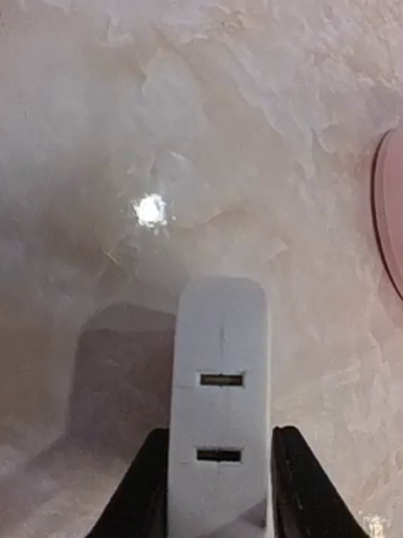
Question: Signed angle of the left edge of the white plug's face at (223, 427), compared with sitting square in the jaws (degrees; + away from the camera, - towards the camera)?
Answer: -5

